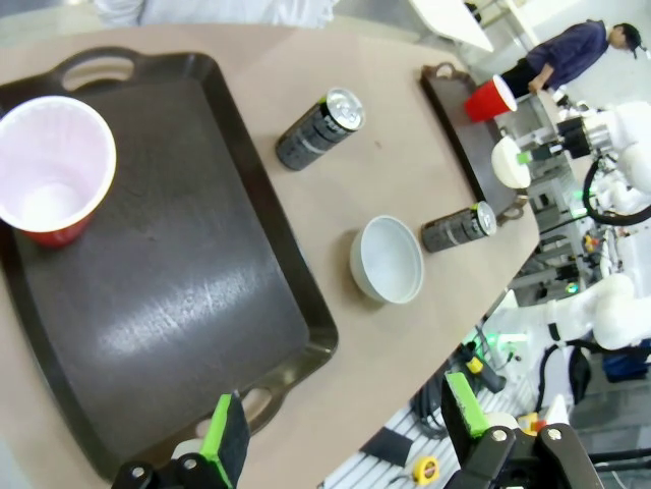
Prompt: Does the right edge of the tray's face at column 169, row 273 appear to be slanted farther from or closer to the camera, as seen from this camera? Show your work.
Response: Normal (right, down, forward): [0.60, -0.26, -0.75]
Result: Farther

